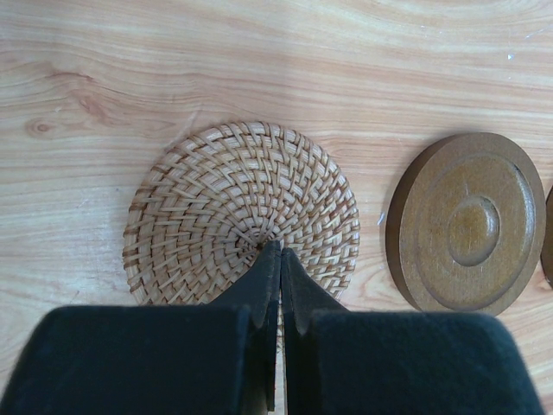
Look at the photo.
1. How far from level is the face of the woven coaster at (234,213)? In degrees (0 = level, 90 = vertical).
1 deg
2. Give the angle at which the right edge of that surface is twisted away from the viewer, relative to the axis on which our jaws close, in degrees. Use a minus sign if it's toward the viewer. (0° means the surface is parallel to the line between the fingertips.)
19
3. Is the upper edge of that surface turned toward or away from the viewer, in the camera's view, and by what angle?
7 deg toward the viewer
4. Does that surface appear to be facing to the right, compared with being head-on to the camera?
yes
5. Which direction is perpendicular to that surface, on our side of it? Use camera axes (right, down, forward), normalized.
(0.31, 0.10, -0.95)
